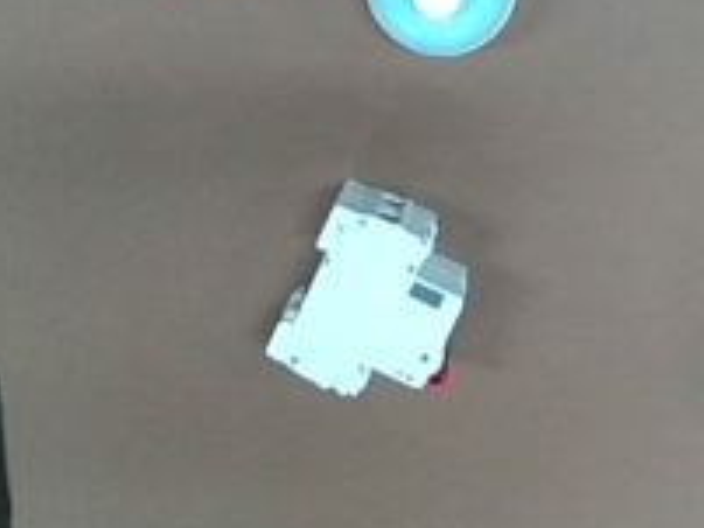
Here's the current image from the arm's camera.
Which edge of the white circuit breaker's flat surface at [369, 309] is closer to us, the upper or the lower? Upper
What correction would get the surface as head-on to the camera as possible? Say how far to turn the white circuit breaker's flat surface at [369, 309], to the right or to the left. Turn it right by 7 degrees
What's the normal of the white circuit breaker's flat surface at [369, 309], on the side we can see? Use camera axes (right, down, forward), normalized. [-0.13, 0.36, -0.92]
